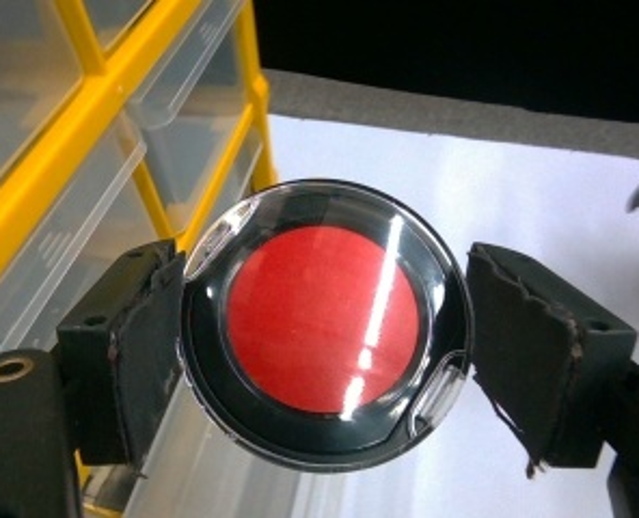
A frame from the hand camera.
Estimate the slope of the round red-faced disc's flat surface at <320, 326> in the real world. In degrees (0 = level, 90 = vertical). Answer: 15 degrees
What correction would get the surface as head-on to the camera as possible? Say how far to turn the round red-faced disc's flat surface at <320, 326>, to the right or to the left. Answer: Turn it 4 degrees to the left
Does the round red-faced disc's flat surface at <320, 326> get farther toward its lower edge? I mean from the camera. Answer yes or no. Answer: No
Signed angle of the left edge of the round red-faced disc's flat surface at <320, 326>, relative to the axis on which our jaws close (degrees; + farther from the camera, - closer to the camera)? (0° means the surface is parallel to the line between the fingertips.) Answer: 1
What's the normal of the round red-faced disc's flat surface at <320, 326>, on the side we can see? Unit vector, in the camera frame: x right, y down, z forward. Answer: x=0.06, y=-0.36, z=-0.93
